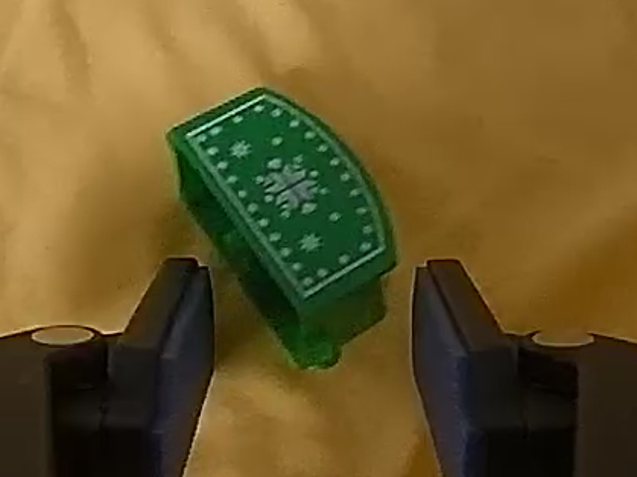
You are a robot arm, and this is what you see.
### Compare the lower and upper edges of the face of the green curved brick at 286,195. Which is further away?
upper

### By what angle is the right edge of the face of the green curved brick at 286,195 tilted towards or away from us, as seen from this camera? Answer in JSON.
{"direction": "towards", "degrees": 1}

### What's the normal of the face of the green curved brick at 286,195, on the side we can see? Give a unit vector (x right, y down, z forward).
[0.00, -0.42, -0.91]

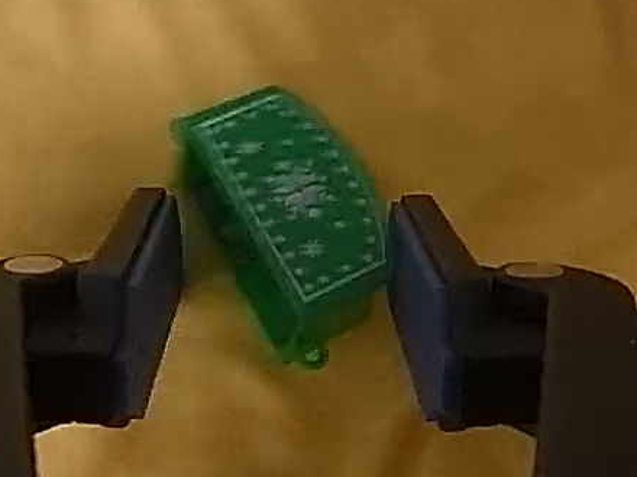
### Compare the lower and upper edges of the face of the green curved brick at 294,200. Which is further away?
upper

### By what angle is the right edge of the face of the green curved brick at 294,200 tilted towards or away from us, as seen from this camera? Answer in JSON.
{"direction": "away", "degrees": 10}

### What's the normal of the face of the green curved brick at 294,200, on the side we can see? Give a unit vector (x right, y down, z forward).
[0.18, -0.38, -0.91]

